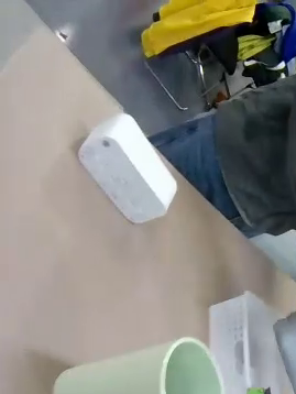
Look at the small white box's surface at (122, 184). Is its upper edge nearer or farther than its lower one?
Nearer
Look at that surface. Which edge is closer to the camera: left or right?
Right
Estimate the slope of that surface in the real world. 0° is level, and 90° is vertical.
88°
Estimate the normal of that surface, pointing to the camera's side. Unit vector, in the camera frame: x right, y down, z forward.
(-0.30, 0.69, -0.66)
